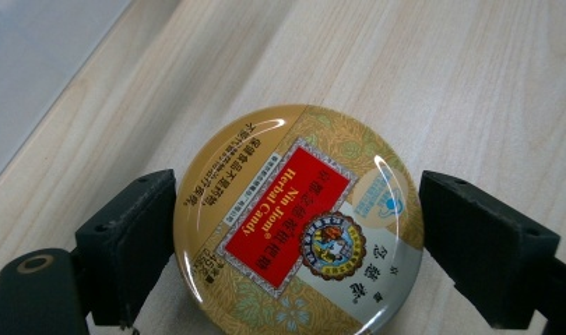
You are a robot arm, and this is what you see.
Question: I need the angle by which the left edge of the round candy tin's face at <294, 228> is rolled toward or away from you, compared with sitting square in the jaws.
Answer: 1° away

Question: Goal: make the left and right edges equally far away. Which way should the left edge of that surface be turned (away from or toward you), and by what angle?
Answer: Turn it 4° away from me

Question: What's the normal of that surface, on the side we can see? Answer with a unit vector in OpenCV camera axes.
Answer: x=0.03, y=-0.23, z=-0.97

